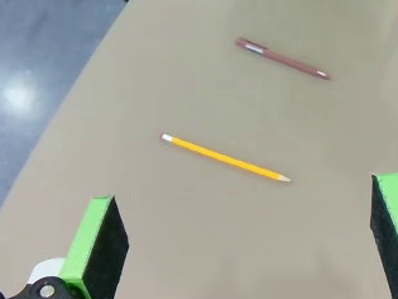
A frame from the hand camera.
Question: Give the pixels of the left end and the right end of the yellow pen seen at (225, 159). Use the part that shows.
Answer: (161, 135) and (290, 181)

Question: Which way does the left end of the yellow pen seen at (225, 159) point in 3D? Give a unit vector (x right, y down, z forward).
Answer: [-0.89, -0.32, 0.33]

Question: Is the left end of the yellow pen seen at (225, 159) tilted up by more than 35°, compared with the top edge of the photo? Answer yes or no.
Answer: No.

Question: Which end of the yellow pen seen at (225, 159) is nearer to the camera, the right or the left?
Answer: Right.

